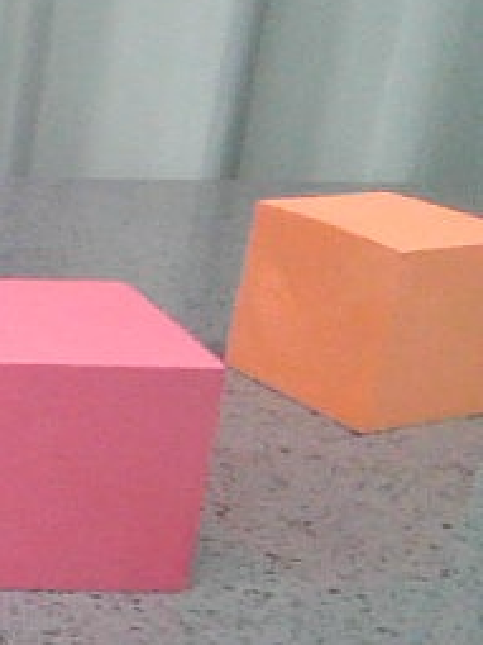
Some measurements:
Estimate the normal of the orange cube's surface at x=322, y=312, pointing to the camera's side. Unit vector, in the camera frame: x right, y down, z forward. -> (-0.72, 0.10, -0.69)
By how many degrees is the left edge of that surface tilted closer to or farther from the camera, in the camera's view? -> 43° farther from the camera
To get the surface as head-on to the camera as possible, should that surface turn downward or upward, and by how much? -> turn it 7° upward
